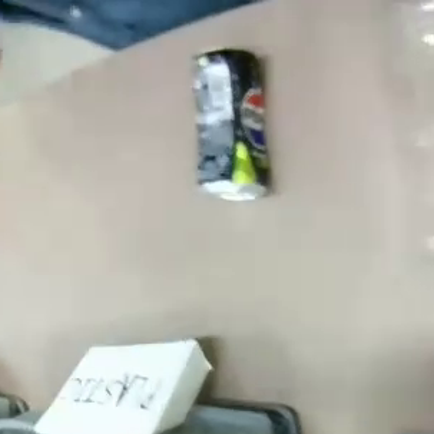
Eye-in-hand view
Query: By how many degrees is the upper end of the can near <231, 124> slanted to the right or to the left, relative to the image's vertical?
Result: 3 degrees left
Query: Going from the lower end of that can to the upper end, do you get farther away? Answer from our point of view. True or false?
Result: true
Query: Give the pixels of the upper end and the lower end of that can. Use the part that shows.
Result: <226, 49> and <235, 200>
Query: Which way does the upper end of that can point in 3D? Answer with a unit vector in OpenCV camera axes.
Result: x=-0.04, y=-0.99, z=0.10
